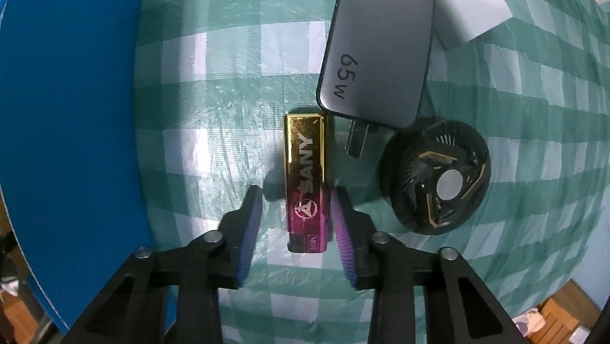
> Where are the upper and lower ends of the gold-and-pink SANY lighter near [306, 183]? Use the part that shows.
[301, 112] and [311, 253]
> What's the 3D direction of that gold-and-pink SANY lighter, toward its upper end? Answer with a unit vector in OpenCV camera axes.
x=-0.08, y=-0.96, z=-0.26
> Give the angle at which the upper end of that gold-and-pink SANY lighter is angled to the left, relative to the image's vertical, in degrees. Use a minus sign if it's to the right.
4
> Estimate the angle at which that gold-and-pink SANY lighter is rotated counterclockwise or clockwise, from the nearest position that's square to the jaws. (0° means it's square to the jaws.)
CCW by 5 degrees
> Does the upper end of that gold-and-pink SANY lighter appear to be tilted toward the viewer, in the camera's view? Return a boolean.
true
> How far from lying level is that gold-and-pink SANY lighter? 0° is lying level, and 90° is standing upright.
0 degrees
